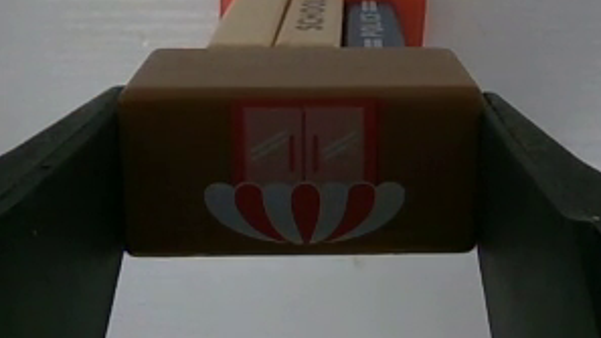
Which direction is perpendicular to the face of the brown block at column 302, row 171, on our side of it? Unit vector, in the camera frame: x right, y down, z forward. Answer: (-0.01, 0.39, -0.92)
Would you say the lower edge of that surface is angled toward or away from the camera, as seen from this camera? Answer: away from the camera
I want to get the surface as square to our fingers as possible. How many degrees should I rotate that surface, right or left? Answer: turn it 3° left
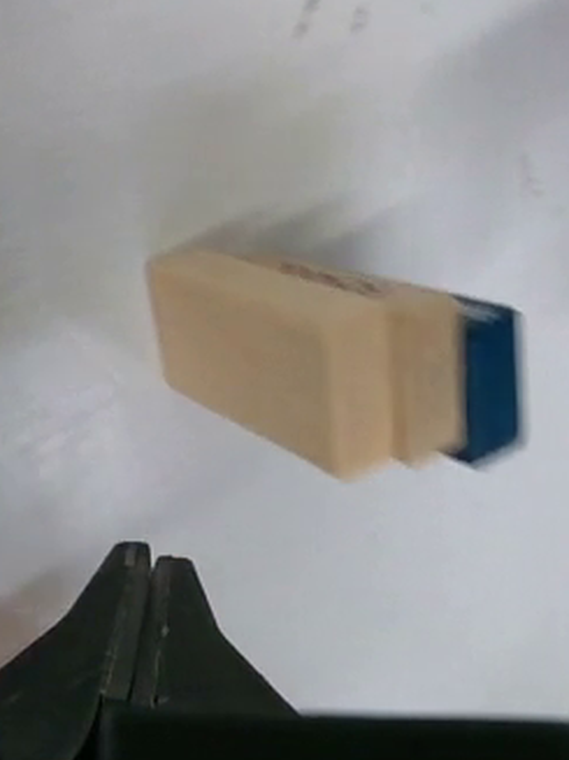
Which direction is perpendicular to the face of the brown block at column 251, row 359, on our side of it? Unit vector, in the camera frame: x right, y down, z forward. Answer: (-0.77, 0.28, -0.57)
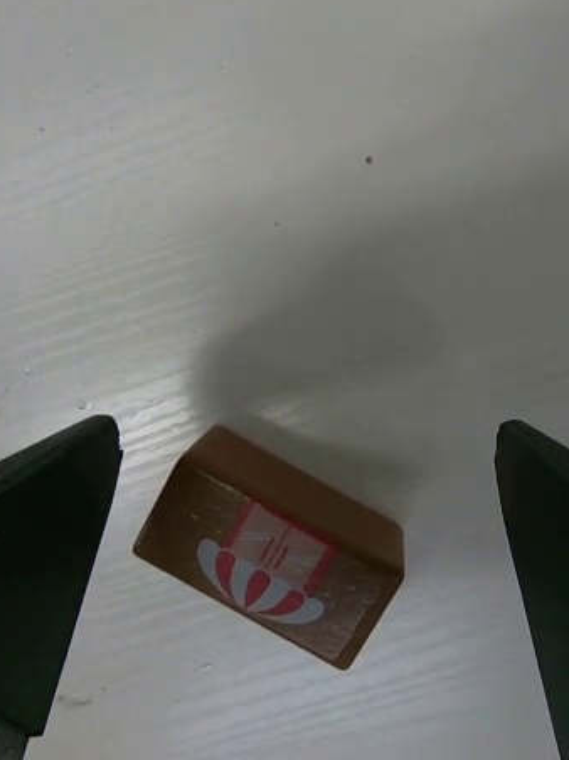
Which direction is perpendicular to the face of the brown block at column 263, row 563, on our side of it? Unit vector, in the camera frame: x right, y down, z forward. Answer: (-0.15, 0.15, -0.98)
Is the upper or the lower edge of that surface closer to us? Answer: the upper edge
